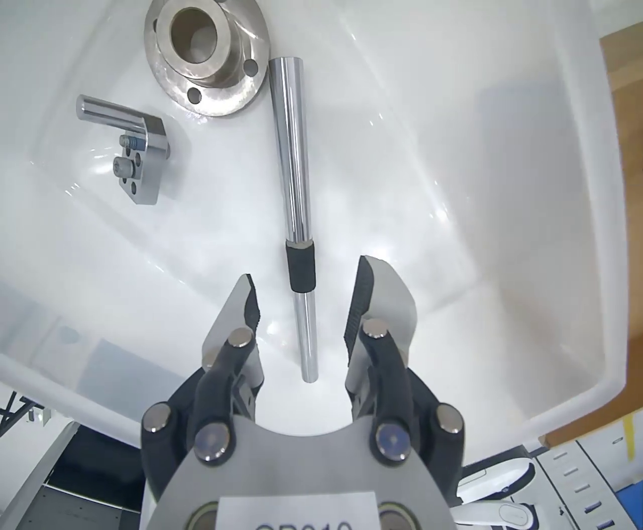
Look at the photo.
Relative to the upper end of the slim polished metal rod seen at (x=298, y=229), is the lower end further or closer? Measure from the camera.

further

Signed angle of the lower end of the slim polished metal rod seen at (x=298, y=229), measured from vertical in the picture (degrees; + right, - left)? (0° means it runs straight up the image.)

4

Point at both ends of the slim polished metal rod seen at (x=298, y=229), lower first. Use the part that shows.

(x=309, y=382) and (x=285, y=57)

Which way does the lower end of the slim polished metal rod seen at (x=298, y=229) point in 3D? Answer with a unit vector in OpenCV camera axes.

x=0.02, y=0.86, z=0.52

